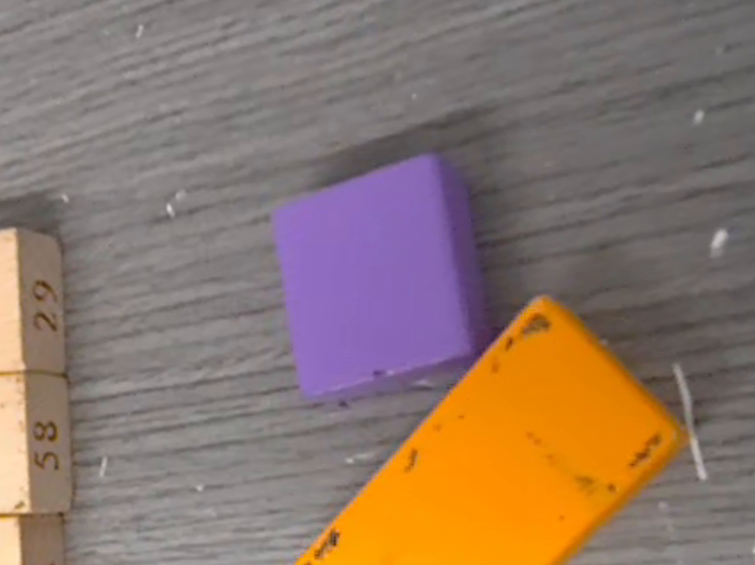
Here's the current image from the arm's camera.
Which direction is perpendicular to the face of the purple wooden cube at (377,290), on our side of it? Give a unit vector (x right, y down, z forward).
x=-0.36, y=-0.14, z=-0.92
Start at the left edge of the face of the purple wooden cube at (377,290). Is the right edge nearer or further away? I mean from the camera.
nearer
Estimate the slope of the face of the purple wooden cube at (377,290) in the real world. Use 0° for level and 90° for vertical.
1 deg
